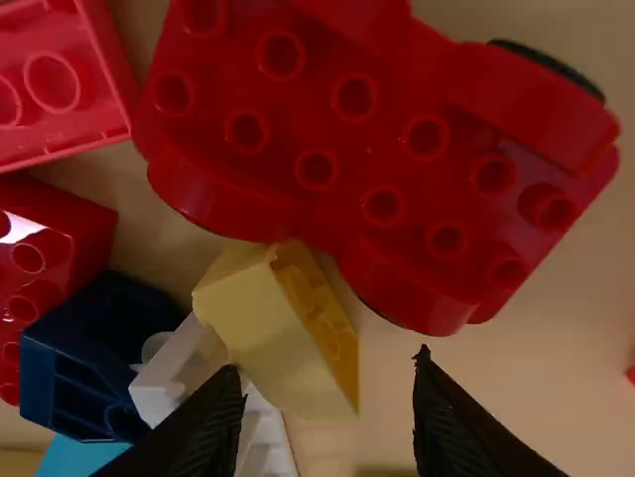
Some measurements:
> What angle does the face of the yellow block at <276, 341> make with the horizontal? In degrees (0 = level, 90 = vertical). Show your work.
Normal (right, down, forward): (-0.11, 0.37, -0.92)
Up: (-0.09, 0.38, -0.92)
Result: 1 deg
